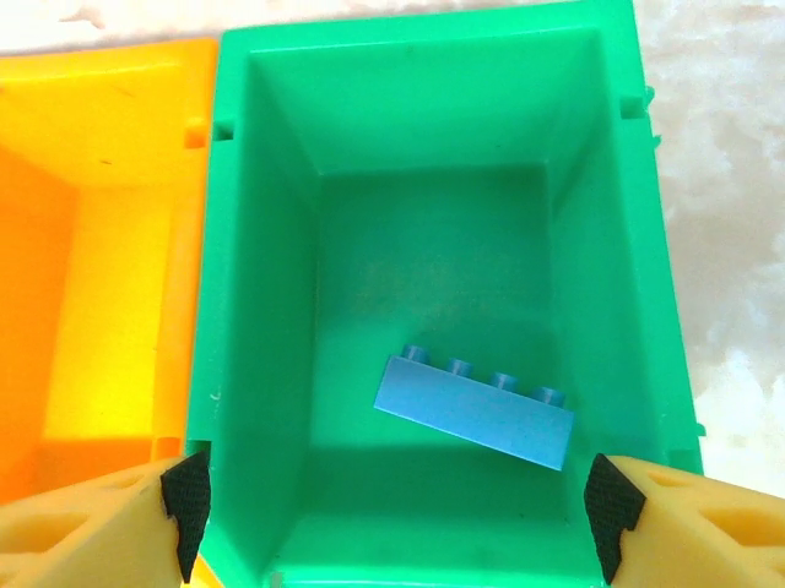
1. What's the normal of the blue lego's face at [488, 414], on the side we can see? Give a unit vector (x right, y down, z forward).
(-0.12, -0.23, -0.97)
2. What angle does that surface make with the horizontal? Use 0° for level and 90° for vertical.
0 degrees
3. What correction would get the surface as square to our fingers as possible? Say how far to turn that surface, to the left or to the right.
turn it 9 degrees to the right
